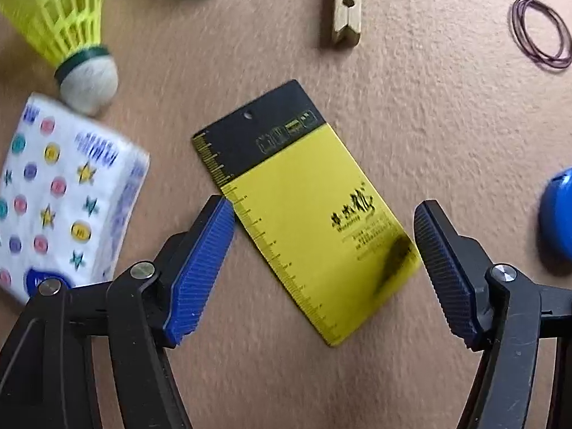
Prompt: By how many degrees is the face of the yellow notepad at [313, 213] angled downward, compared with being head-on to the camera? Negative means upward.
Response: -3

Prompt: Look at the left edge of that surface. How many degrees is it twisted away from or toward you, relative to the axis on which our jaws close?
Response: Toward me by 8°.

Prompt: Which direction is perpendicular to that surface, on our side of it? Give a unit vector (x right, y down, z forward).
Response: x=0.04, y=-0.05, z=-1.00

